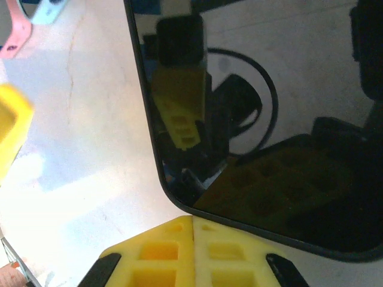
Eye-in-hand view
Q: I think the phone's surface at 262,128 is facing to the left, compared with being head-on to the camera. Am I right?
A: yes
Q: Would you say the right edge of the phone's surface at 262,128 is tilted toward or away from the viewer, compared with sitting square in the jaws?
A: toward
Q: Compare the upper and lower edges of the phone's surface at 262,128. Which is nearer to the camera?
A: upper
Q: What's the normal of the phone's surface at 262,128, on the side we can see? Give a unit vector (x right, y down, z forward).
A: (-0.61, 0.26, -0.75)
